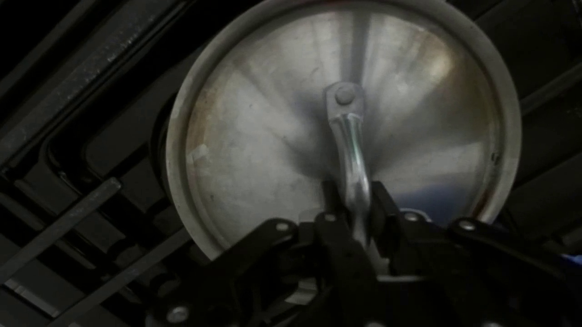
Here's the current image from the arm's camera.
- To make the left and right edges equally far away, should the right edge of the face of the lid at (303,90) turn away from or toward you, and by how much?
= 0 degrees
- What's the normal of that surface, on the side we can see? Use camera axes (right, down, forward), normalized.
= (-0.04, 0.24, -0.97)
